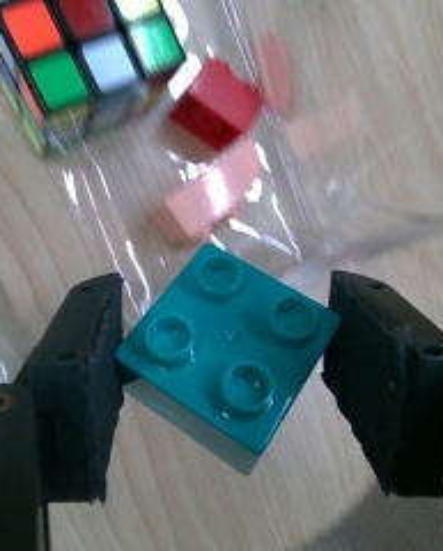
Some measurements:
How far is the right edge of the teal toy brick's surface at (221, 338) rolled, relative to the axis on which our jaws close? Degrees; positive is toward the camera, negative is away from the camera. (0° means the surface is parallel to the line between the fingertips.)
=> -2
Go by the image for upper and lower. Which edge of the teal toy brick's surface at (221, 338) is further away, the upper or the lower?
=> Upper
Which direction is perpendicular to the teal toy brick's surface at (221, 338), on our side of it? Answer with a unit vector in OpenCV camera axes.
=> [0.10, -0.47, -0.87]
